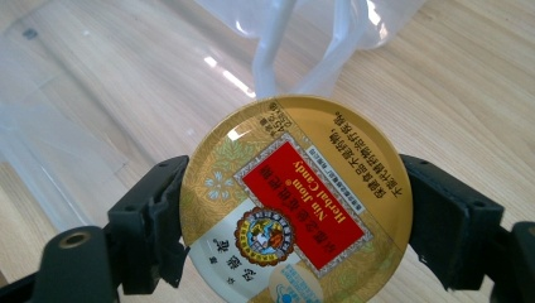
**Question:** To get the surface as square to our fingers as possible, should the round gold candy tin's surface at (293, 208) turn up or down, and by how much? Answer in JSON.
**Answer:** {"turn": "down", "degrees": 17}

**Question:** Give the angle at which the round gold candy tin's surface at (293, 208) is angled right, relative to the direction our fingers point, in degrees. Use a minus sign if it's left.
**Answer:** -1

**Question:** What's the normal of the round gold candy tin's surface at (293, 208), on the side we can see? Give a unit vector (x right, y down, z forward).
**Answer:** x=-0.01, y=-0.01, z=-1.00

